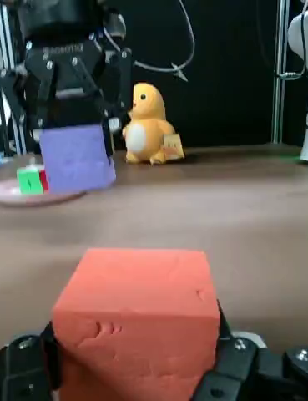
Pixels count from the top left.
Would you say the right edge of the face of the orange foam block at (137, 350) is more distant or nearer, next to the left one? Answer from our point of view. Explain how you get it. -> Normal (right, down, forward): (-0.07, 0.22, -0.97)
Result: nearer
